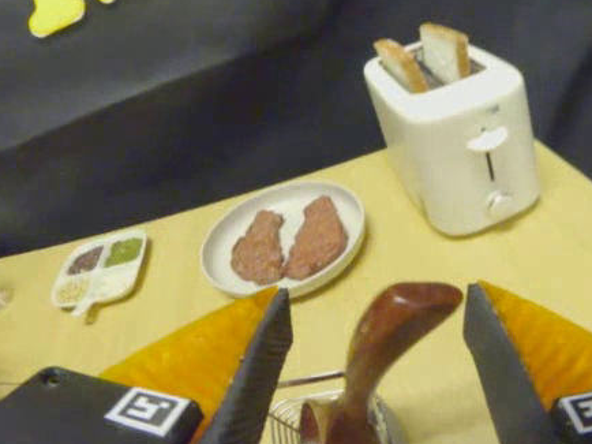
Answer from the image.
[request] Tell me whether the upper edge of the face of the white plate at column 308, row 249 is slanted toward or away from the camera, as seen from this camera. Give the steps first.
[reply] Normal (right, down, forward): (-0.36, -0.72, -0.59)
Result: away from the camera
